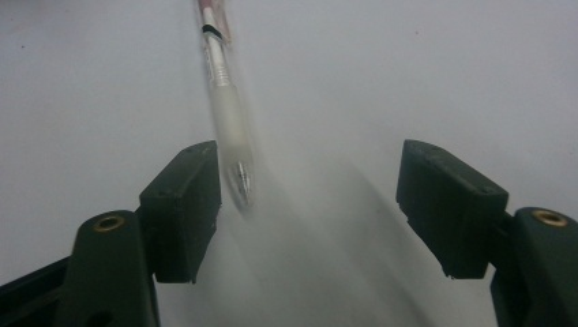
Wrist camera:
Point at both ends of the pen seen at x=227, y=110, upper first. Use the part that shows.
x=207, y=0 and x=245, y=207
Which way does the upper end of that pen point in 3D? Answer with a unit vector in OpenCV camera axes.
(-0.24, -0.88, 0.42)
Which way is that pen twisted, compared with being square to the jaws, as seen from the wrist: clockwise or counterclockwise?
Counterclockwise
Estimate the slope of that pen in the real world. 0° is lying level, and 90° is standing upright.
2 degrees
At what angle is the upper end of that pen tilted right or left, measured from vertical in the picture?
10 degrees left
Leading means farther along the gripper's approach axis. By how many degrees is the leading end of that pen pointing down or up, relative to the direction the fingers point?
46 degrees up
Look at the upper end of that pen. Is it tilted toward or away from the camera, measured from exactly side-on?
Away from the camera
